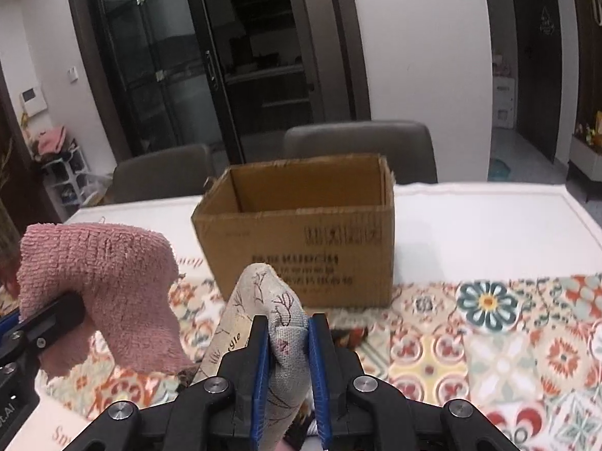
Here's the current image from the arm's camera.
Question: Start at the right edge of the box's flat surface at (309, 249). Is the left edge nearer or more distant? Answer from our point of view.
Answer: more distant

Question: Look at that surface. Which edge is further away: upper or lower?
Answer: lower

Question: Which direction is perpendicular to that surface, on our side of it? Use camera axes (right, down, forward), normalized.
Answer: (-0.16, 0.58, -0.80)

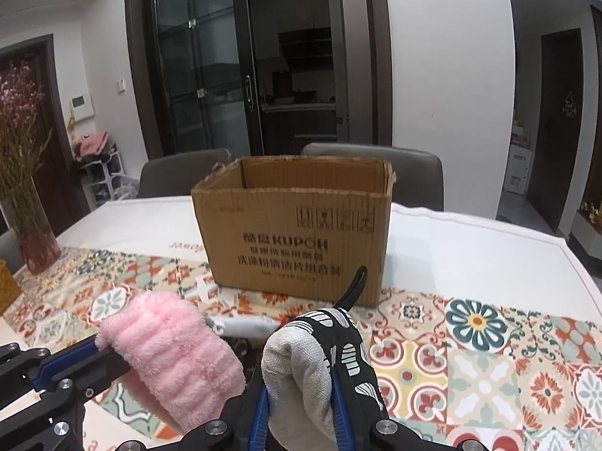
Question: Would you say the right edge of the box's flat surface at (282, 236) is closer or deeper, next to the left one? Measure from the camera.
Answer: closer

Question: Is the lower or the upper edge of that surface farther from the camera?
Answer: lower

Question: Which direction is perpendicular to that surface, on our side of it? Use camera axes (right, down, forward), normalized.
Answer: (-0.28, 0.47, -0.83)

